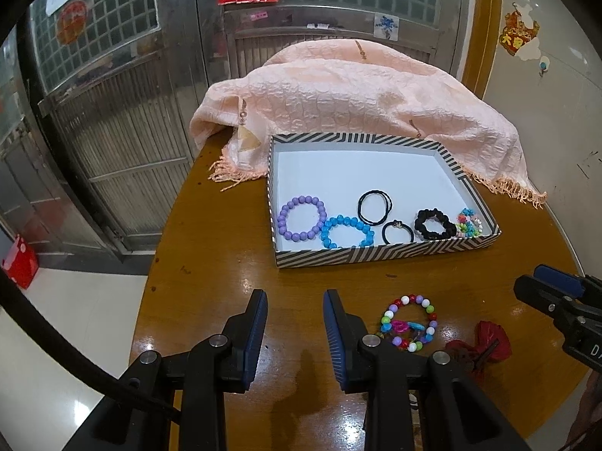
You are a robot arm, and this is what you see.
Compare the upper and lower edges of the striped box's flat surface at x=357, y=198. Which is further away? the upper edge
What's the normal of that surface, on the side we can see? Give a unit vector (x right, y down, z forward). x=0.02, y=-0.61, z=-0.79
